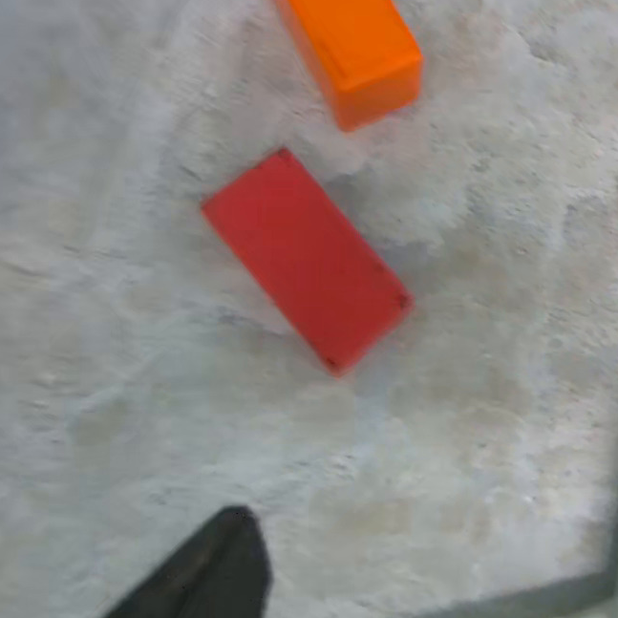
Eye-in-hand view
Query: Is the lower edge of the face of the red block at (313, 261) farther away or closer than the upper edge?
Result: Closer
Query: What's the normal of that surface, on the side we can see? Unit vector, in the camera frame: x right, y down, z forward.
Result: (-0.13, -0.23, -0.96)
